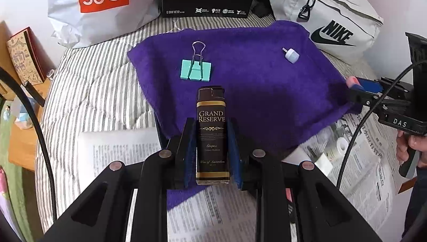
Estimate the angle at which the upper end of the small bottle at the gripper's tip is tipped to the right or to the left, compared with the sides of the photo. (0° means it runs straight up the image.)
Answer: 0°
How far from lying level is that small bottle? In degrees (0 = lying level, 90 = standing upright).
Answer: 7°
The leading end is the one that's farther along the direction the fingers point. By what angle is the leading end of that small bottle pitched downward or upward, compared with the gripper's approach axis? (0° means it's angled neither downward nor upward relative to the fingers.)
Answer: Upward by 44°
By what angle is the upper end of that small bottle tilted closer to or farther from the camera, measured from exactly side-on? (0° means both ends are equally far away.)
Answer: Farther from the camera by 13°
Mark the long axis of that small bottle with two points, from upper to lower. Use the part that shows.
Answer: (x=211, y=86) and (x=211, y=184)
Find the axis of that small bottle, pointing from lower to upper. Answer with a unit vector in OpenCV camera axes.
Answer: x=0.00, y=-0.96, z=0.29
